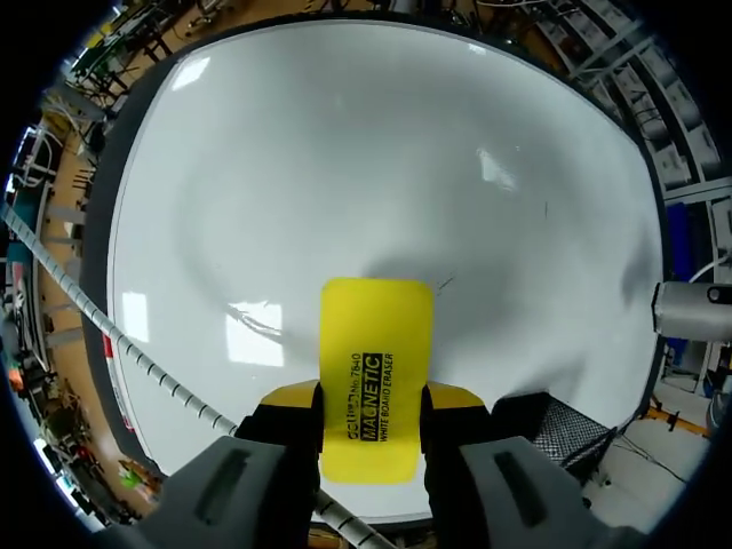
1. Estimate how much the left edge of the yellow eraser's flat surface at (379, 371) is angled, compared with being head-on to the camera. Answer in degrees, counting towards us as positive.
3
